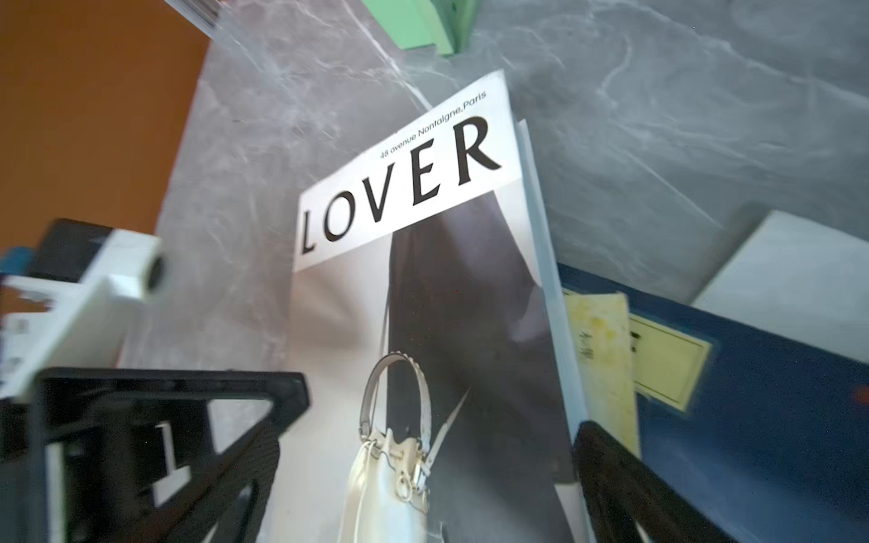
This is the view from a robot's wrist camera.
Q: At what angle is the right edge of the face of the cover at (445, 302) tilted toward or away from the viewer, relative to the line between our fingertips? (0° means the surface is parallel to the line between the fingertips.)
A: 36 deg toward.
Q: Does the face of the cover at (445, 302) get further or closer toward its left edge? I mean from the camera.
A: Further.
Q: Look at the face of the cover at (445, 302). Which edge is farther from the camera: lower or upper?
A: Upper.
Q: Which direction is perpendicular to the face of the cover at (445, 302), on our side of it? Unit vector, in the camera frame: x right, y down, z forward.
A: (-0.56, -0.22, -0.80)
